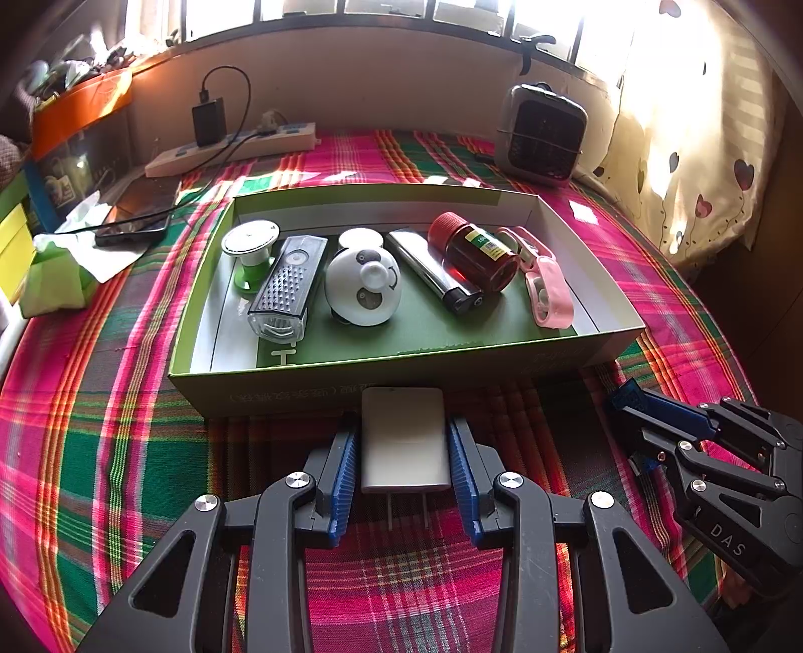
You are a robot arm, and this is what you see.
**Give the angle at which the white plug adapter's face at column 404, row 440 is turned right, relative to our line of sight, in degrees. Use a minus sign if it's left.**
3

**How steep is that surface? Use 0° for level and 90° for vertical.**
5°.

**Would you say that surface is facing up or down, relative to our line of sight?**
Up.

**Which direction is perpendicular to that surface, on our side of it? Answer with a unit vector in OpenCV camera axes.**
x=0.05, y=-0.60, z=-0.80

